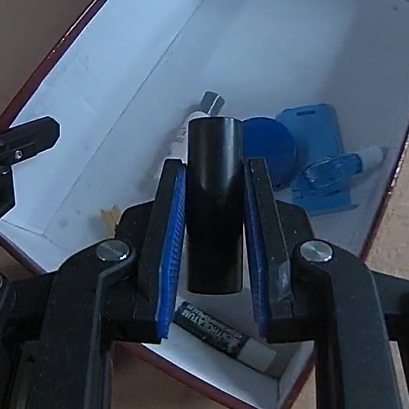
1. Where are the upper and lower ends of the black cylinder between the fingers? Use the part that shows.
[217, 117] and [212, 294]
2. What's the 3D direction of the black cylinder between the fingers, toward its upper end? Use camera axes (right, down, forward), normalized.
[0.03, -1.00, -0.08]
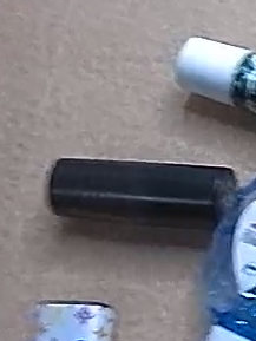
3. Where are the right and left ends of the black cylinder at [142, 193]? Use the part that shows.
[236, 201] and [47, 185]
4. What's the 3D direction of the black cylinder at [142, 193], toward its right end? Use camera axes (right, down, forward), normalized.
[0.89, 0.06, -0.45]
